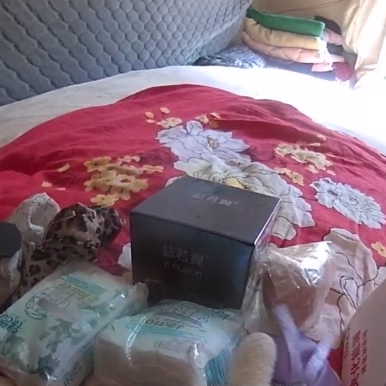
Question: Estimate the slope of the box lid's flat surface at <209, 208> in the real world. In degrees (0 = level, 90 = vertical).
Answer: 8 degrees

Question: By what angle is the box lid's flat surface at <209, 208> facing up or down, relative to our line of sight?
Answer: up by 64 degrees

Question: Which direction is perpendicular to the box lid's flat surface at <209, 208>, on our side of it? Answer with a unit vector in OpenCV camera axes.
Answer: (0.08, -0.92, -0.39)

